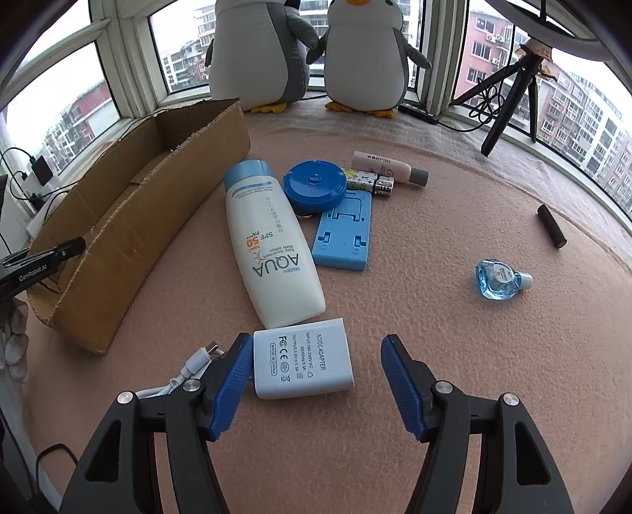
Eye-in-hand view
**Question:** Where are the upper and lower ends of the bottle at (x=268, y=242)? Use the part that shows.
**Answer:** (x=242, y=161) and (x=297, y=322)

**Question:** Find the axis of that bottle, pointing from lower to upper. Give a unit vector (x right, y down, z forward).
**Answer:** [-0.37, -0.81, 0.46]

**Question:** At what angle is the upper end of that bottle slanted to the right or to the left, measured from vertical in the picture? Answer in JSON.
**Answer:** {"direction": "left", "degrees": 19}

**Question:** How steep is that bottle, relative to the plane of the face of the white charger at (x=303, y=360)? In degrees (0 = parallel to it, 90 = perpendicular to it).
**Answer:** 7 degrees

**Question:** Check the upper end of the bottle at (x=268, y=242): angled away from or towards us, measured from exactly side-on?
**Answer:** away

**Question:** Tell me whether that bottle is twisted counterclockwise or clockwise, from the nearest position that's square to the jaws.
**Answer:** CCW

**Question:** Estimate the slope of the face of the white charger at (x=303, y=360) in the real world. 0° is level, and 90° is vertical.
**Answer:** 1 degree

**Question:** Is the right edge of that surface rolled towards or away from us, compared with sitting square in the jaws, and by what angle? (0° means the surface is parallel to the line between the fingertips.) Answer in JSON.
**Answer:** {"direction": "towards", "degrees": 3}

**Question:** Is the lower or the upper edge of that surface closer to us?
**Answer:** lower

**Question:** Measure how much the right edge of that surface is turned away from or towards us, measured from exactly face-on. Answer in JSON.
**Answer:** {"direction": "towards", "degrees": 6}

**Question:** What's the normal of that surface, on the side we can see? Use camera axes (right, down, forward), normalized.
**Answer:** [-0.06, -0.59, -0.81]

